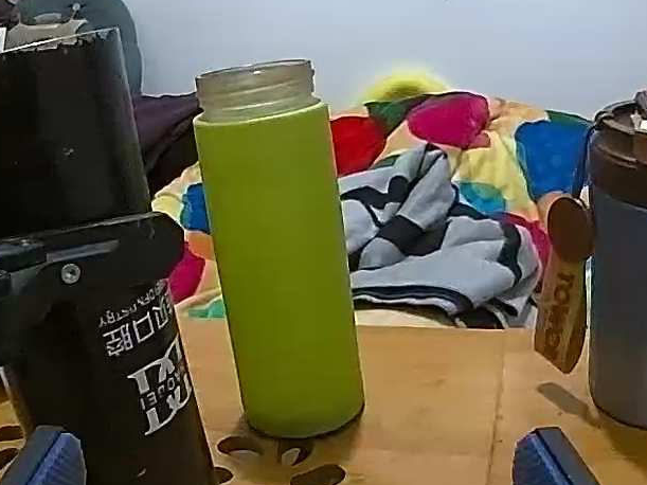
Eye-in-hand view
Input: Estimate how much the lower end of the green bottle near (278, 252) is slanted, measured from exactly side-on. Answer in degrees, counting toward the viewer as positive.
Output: -22
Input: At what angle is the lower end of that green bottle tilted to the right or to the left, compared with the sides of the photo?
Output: To the right by 7 degrees
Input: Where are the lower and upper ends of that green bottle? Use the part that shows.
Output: (301, 441) and (254, 64)
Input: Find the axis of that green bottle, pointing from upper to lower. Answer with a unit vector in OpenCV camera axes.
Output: [0.09, 0.94, 0.34]
